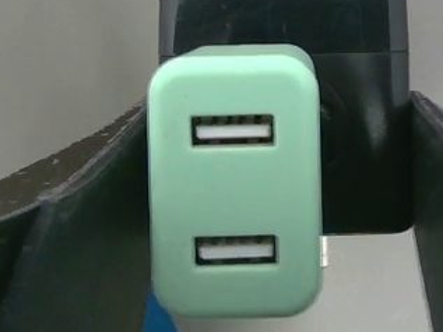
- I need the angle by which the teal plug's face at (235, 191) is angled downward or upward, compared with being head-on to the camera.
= down by 15°
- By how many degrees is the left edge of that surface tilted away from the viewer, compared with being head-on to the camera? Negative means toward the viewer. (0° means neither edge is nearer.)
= 4
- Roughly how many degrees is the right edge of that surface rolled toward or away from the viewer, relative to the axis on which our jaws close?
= away by 2°
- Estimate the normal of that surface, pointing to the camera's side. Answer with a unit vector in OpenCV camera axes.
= x=-0.10, y=0.21, z=-0.97
